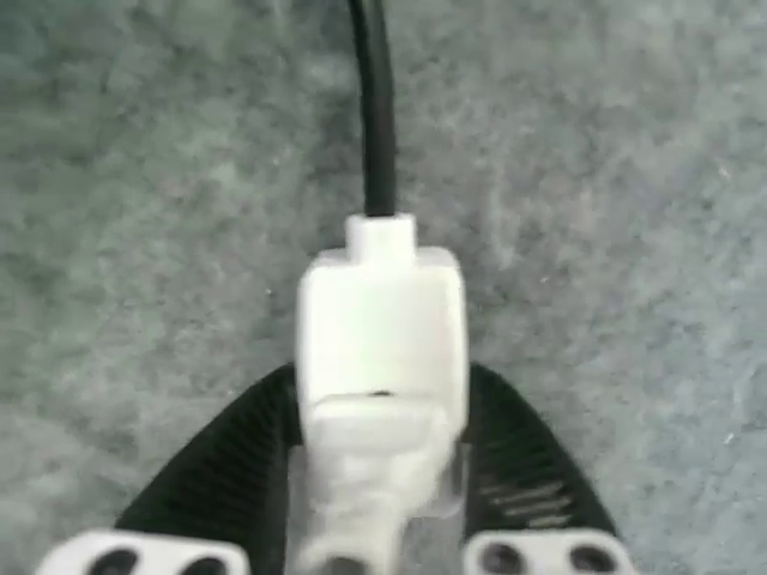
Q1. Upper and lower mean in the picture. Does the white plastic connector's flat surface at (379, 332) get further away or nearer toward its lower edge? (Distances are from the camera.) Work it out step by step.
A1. Normal (right, down, forward): x=-0.05, y=0.33, z=-0.94
Result: Further away

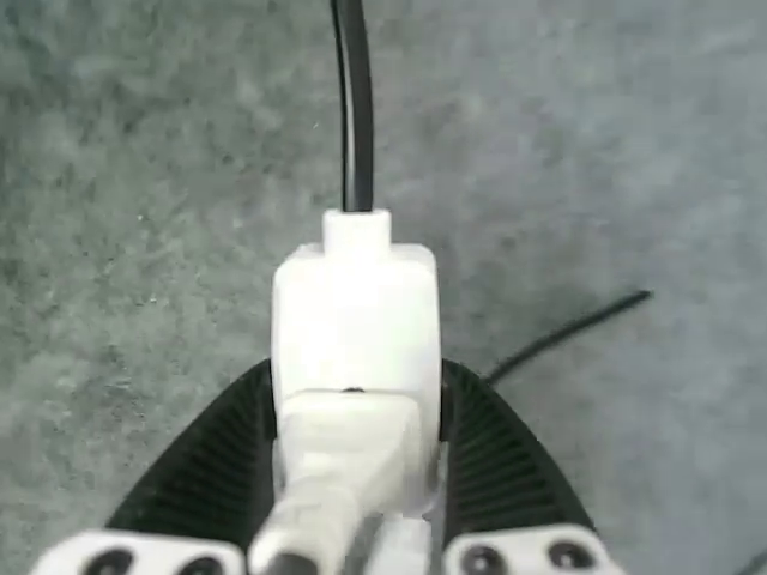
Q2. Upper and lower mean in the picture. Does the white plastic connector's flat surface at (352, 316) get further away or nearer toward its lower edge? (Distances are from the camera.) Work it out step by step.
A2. Normal (right, down, forward): x=0.02, y=0.15, z=-0.99
Result: Further away

